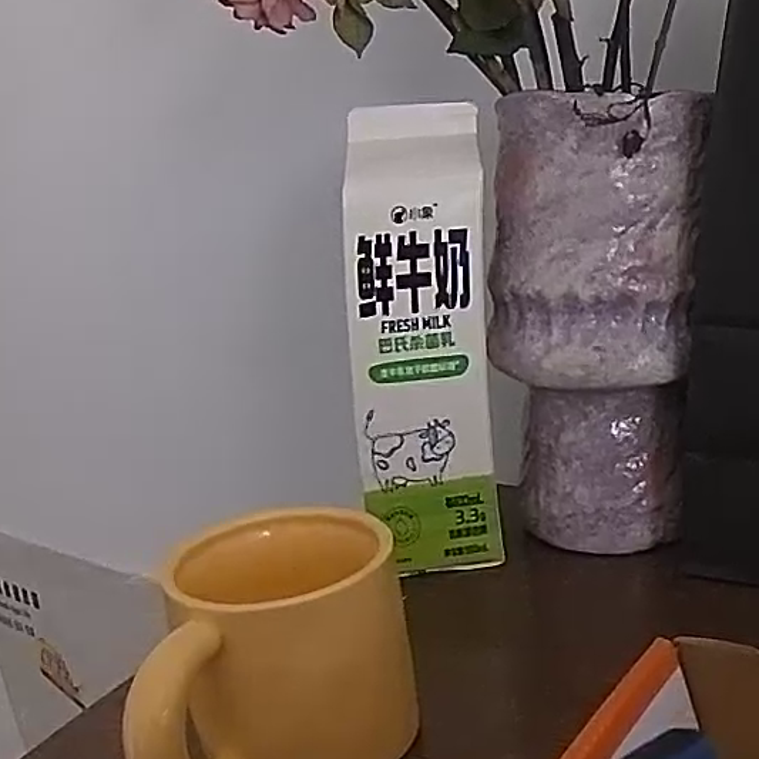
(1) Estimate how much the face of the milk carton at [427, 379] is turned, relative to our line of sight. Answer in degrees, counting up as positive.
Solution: -11
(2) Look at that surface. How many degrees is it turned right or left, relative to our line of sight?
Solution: 2 degrees right
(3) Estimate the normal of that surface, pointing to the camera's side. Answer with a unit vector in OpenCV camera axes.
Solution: (-0.01, 0.19, -0.98)
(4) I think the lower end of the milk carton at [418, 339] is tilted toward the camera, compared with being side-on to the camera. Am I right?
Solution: no
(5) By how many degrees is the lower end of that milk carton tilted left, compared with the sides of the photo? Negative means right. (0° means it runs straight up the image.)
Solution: -4
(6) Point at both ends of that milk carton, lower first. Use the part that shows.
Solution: [443, 573] and [414, 104]
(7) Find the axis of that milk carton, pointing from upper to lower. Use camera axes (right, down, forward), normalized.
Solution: (0.10, 0.98, 0.18)
